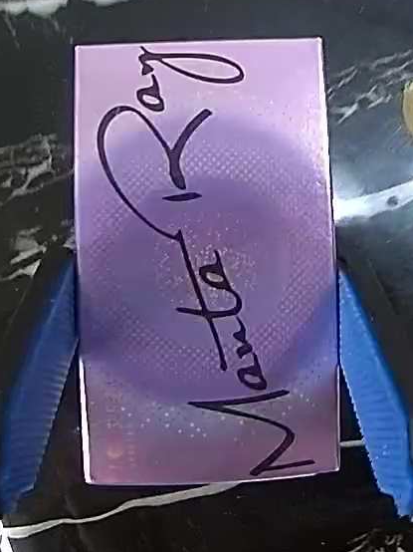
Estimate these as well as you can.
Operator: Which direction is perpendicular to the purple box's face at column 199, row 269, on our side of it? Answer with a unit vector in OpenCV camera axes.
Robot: (0.04, 0.07, -1.00)
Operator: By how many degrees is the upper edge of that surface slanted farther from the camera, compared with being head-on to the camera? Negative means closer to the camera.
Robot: -3
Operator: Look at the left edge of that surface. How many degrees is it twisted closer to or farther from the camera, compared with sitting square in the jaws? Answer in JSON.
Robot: {"direction": "closer", "degrees": 1}
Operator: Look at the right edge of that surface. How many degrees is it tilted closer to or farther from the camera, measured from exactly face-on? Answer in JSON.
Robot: {"direction": "farther", "degrees": 2}
